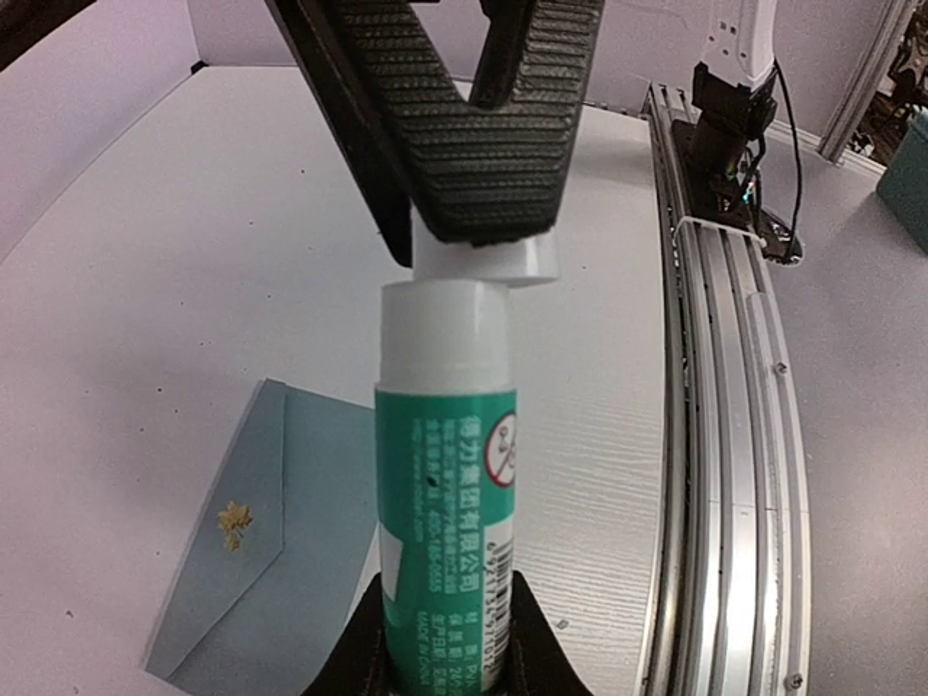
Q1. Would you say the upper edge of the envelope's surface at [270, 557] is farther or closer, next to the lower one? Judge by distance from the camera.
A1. farther

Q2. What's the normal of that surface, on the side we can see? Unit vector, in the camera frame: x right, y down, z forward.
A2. (0.05, -0.57, -0.82)

